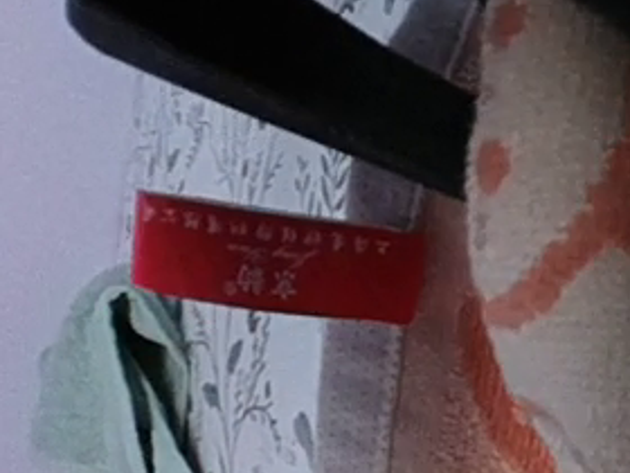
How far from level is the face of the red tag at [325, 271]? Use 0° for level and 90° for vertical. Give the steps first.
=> Normal (right, down, forward): x=0.27, y=0.17, z=-0.95
Up: x=-0.91, y=-0.10, z=-0.40
Result: 84 deg
